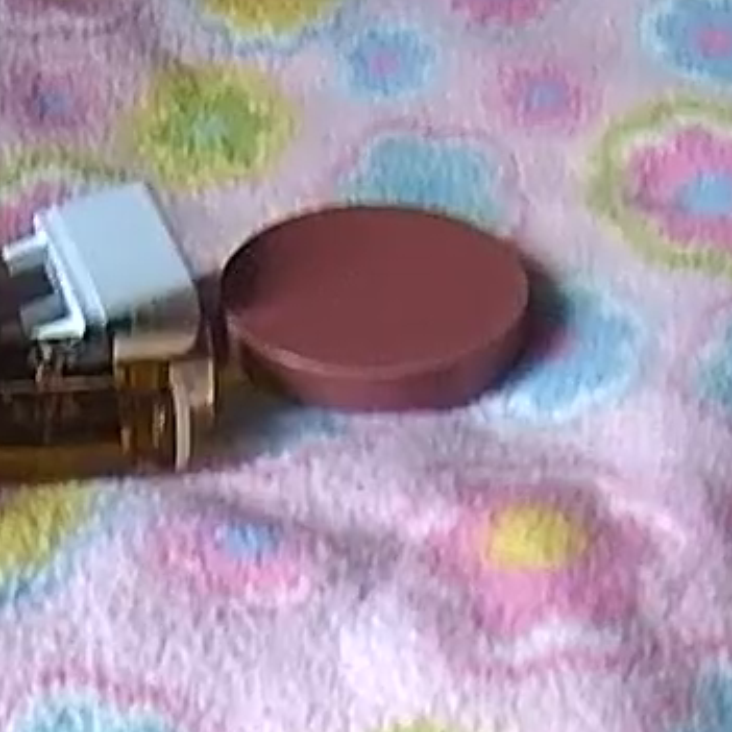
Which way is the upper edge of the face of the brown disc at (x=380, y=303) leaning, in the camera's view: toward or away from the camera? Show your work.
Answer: Normal (right, down, forward): (0.00, -0.78, -0.63)
Result: away from the camera
